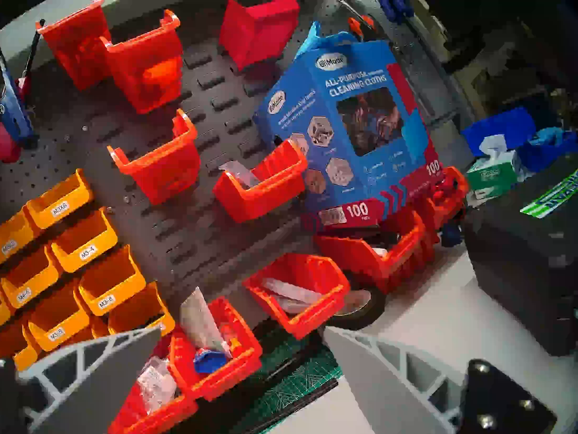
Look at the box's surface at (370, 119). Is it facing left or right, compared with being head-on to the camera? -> Right.
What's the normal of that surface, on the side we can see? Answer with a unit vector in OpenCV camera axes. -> x=0.47, y=-0.09, z=-0.88
